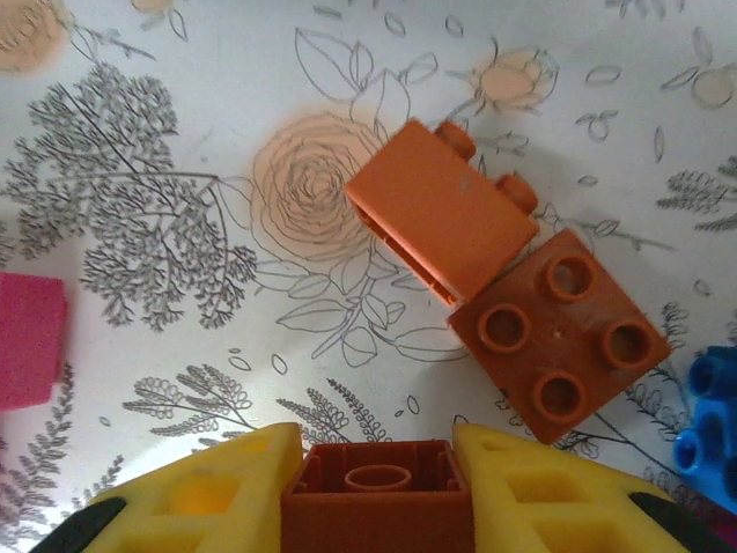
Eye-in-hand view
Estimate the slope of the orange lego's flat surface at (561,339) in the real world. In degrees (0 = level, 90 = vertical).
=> 3 degrees
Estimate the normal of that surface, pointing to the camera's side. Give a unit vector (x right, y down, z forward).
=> x=-0.13, y=-0.15, z=-0.98
